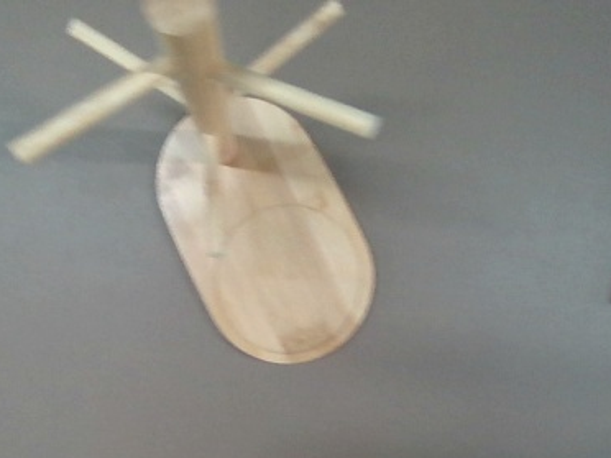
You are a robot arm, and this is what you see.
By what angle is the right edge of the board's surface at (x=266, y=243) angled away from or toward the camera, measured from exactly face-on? 1° away
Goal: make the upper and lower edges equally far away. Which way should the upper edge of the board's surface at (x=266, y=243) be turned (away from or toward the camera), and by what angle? turn it 2° toward the camera
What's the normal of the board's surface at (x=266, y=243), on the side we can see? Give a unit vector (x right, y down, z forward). x=0.07, y=-0.06, z=-1.00
